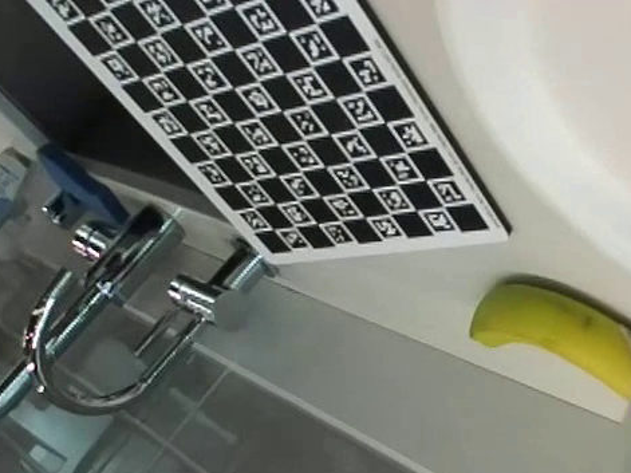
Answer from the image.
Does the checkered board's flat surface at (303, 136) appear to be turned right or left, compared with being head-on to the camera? Left
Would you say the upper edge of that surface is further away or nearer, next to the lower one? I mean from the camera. Nearer
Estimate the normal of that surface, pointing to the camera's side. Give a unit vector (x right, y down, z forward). x=-0.44, y=0.74, z=-0.50
